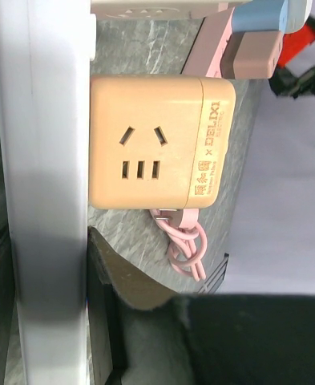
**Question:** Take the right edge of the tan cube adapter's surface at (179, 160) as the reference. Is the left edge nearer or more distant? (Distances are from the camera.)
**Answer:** nearer

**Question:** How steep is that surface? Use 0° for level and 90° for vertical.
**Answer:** 48°

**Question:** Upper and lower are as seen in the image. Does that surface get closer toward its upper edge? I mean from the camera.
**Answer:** yes

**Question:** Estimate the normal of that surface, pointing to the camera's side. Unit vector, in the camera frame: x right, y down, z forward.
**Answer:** (0.28, 0.36, -0.89)

